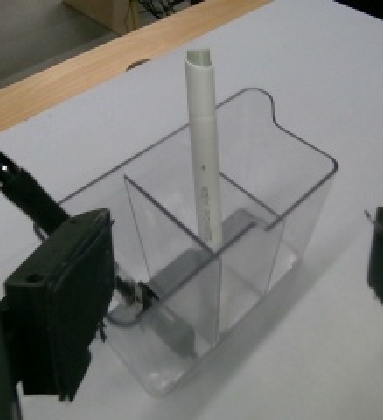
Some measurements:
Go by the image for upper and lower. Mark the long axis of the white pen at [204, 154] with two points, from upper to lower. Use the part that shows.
[197, 49] and [211, 251]

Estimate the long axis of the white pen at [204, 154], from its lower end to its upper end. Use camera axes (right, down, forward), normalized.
[-0.08, -0.92, -0.39]

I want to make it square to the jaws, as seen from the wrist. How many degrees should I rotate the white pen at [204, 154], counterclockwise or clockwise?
turn it clockwise by 4°

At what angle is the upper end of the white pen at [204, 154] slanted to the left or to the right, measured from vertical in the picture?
to the left by 4°

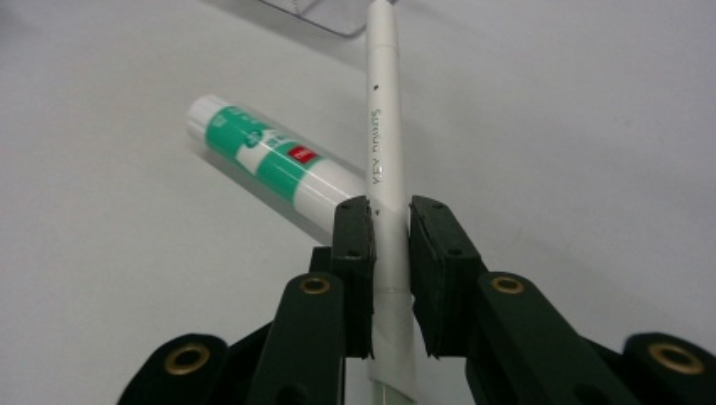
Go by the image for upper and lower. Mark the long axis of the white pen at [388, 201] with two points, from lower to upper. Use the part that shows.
[397, 404] and [379, 0]

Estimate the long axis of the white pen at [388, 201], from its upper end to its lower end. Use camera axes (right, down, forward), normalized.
[0.01, 0.93, -0.36]

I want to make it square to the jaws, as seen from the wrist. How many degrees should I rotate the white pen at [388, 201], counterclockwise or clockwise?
turn it clockwise by 1°

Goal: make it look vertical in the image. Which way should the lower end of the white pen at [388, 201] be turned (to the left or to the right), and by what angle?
turn it to the left by 2°

